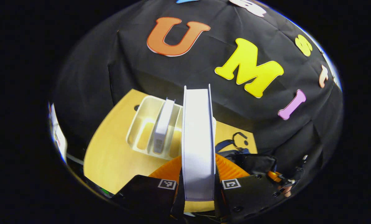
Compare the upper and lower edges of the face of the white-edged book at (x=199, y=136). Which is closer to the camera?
The lower edge
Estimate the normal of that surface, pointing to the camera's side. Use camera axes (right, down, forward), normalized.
[-0.14, -0.46, -0.88]
